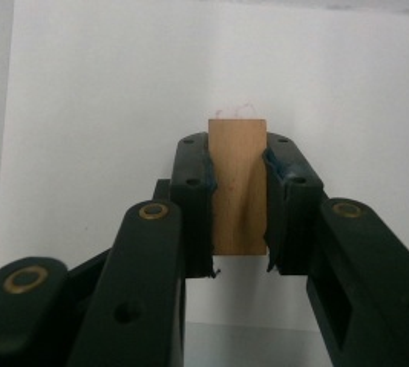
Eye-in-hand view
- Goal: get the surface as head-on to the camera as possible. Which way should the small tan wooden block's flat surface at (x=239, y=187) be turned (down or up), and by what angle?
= turn it 5 degrees up
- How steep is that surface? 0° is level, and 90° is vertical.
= 5 degrees
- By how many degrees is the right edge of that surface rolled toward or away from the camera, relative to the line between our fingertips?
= 0 degrees
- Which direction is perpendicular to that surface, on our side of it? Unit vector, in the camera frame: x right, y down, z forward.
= [-0.04, 0.08, -1.00]
